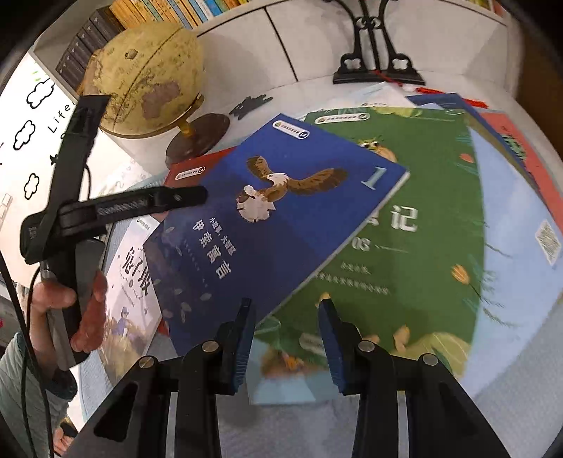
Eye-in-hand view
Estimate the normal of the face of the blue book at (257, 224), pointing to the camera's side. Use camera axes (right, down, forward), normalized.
x=-0.40, y=-0.41, z=-0.82
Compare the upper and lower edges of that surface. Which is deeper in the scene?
Upper
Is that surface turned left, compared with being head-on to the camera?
Yes
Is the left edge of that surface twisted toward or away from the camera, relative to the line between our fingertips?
Away
